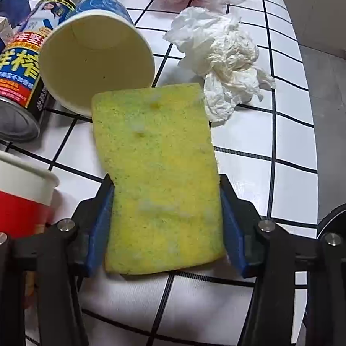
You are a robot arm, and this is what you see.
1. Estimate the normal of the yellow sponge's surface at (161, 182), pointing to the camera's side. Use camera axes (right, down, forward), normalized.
(-0.02, -0.28, -0.96)
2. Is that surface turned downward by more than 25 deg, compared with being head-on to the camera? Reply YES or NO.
NO
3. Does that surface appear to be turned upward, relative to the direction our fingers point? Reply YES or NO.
YES
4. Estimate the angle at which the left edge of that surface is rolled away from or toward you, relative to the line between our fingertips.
3 deg away.
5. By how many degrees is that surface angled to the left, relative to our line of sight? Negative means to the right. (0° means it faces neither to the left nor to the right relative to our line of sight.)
4
